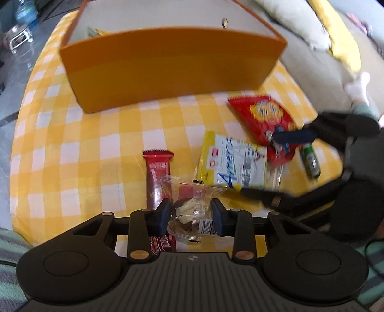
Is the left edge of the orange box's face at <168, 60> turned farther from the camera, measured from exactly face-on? No.
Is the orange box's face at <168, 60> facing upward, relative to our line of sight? No.
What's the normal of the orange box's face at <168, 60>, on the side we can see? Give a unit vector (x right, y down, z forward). (0.30, 0.89, -0.34)
